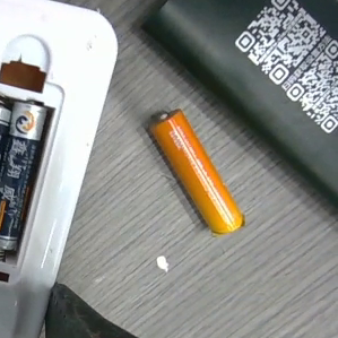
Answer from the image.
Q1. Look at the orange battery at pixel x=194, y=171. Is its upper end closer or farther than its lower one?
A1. closer

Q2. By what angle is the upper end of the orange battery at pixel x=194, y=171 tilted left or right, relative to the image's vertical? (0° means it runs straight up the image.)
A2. 31° left

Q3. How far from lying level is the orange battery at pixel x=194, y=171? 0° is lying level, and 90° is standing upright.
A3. 1°

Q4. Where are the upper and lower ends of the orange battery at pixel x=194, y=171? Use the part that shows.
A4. x=158, y=112 and x=231, y=232

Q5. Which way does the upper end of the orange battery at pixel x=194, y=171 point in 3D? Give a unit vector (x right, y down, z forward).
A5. (-0.49, -0.83, -0.25)

